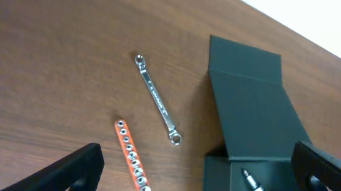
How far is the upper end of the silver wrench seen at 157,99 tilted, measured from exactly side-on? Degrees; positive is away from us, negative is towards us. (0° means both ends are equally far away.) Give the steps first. Ends: upper 136,55; lower 179,143
Axis, lower to upper (right, down, forward): x=-0.44, y=-0.89, z=0.07
Result: 5
